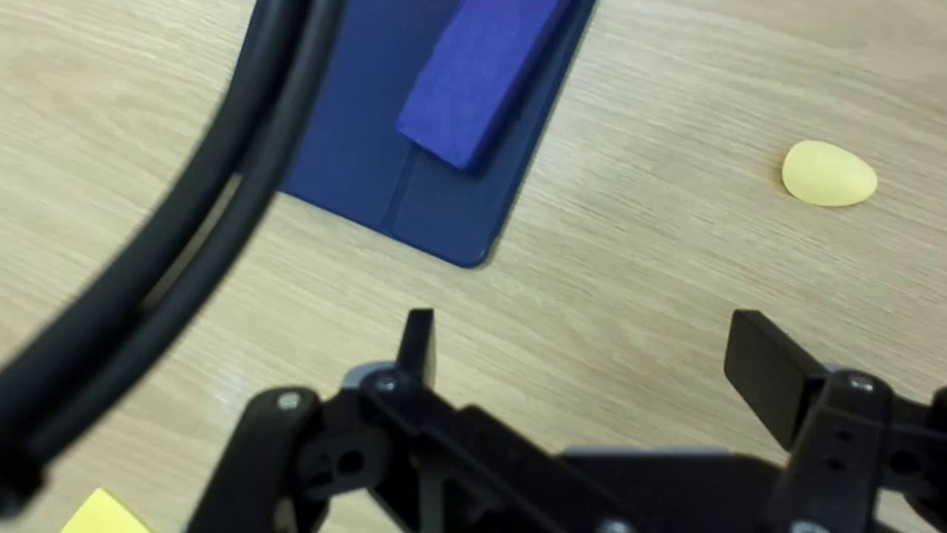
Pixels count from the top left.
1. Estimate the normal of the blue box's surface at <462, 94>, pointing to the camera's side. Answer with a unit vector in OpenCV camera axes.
(-0.17, 0.17, -0.97)
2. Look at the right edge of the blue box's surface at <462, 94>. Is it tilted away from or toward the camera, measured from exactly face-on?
toward
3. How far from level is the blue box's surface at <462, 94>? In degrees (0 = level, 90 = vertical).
4°
